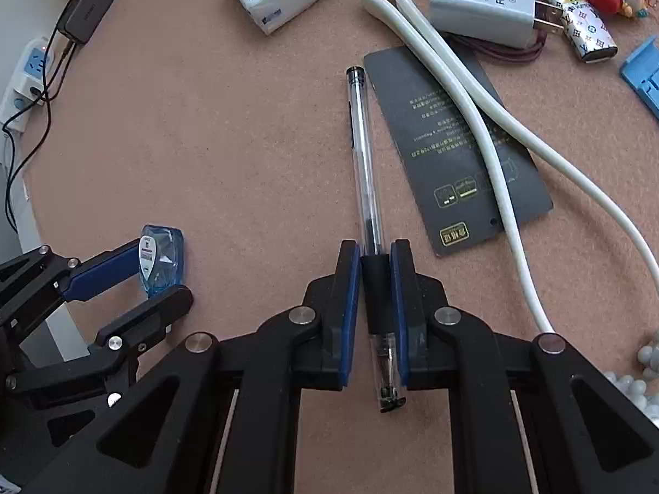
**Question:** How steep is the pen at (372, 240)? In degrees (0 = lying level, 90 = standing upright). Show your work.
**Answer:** Ends: upper (354, 66); lower (391, 411)
Axis, lower to upper (right, down, forward): [-0.08, -0.99, 0.11]
Up: [-0.34, -0.05, -0.94]
Result: 2 deg.

